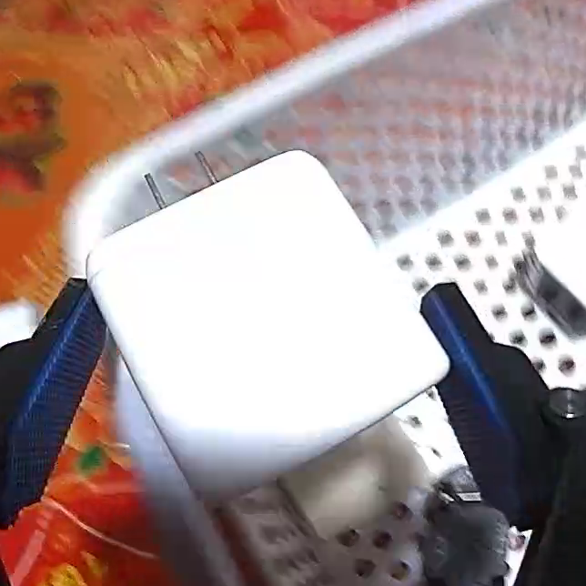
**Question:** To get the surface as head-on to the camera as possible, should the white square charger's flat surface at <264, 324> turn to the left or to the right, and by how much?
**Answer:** turn it 4 degrees to the right

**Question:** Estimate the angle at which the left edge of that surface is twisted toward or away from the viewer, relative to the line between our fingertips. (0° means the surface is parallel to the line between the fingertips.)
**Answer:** 5 degrees away from the viewer

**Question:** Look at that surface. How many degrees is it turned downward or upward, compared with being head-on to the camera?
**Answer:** 12 degrees upward

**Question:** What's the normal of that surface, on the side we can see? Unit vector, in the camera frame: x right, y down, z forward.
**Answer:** [-0.03, -0.27, -0.96]

